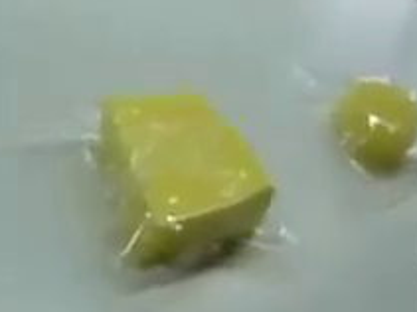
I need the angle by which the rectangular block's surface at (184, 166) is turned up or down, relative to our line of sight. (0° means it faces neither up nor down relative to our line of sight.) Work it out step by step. Normal (right, down, forward): x=0.33, y=-0.64, z=-0.69
Result: up by 41°
